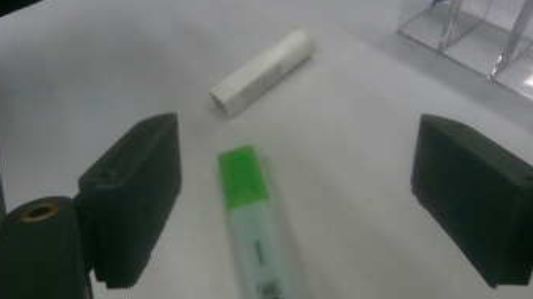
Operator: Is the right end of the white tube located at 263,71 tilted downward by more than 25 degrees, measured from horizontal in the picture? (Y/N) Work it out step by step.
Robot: Ends: right 311,36; left 217,105
Result: N
